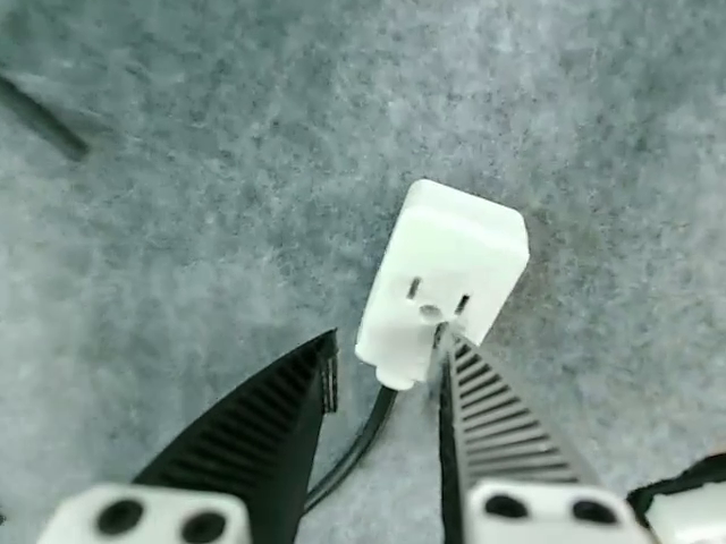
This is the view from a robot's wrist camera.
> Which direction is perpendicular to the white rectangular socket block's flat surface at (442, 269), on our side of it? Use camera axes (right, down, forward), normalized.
x=-0.18, y=0.46, z=-0.87
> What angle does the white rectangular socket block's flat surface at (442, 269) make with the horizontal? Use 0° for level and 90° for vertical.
9°
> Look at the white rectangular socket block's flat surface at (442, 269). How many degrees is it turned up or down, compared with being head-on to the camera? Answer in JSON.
{"direction": "down", "degrees": 27}
